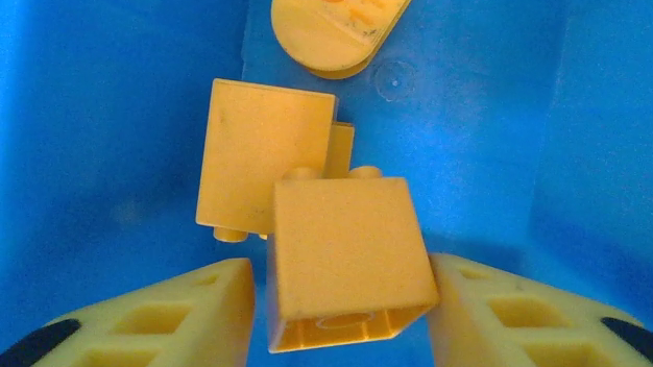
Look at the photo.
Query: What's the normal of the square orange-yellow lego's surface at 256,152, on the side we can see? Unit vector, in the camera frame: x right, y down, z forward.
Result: [0.03, 0.12, -0.99]
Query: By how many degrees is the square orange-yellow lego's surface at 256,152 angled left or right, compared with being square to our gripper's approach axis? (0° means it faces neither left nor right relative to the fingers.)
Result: 4° right.
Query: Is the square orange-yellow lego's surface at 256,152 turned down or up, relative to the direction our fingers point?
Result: Up.
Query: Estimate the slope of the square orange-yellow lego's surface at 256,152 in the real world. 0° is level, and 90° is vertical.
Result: 7°.
